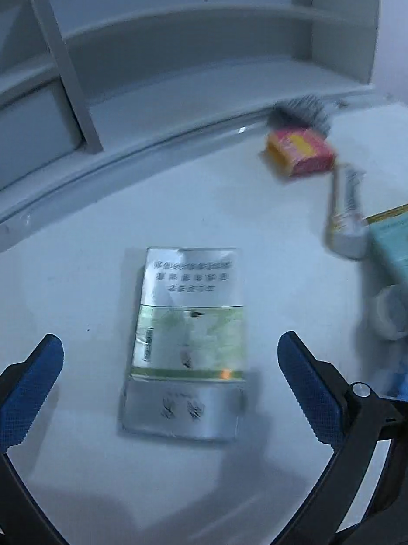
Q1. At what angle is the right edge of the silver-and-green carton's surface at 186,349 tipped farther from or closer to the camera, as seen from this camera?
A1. 4° closer.

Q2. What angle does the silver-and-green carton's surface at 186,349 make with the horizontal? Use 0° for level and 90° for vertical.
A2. 1°.

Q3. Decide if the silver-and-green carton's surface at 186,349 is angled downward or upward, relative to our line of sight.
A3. Up.

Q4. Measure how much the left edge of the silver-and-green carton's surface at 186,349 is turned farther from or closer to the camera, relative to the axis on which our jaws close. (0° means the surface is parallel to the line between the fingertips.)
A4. 9° farther.

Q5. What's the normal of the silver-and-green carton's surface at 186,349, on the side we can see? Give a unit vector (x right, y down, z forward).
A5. [-0.02, -0.51, -0.86]

